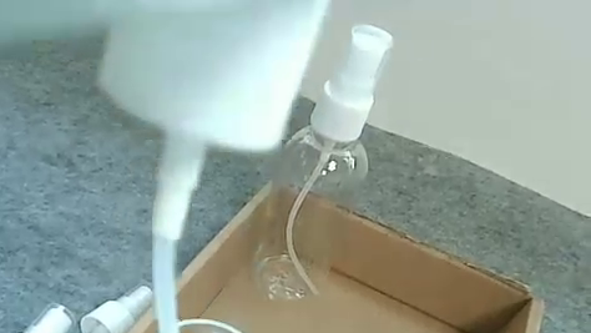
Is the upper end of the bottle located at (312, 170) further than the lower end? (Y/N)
N

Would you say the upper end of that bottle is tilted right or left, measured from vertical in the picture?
Right.

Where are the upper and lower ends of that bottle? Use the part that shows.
(382, 30) and (253, 291)

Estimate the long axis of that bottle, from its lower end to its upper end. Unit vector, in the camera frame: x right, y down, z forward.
[0.31, -0.69, -0.65]

